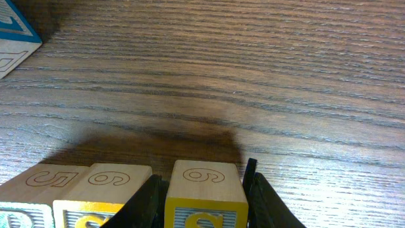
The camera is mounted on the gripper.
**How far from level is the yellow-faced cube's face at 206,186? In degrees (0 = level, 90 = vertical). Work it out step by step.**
Normal (right, down, forward): [0.05, -0.97, -0.23]
Up: [0.01, 0.23, -0.97]
Result: 90°

